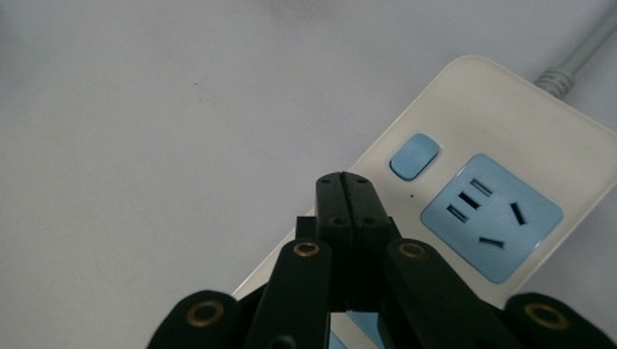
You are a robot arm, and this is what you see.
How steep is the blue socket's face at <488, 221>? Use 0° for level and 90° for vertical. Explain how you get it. Normal (right, down, forward): [-0.23, -0.24, -0.94]
Up: [-0.25, -0.24, -0.94]
Result: 1°
